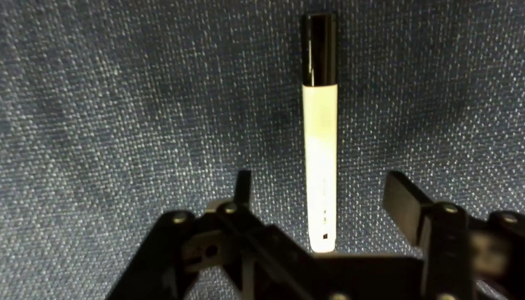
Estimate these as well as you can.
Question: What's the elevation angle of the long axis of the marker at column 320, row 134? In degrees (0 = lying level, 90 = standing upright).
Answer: 1 deg

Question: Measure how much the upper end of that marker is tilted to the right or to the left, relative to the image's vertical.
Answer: 1 deg left

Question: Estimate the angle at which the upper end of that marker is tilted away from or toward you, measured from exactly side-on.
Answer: 21 deg toward

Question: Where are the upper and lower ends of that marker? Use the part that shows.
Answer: column 317, row 12 and column 322, row 252

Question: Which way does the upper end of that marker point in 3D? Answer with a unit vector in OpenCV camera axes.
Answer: (-0.08, -0.93, -0.35)

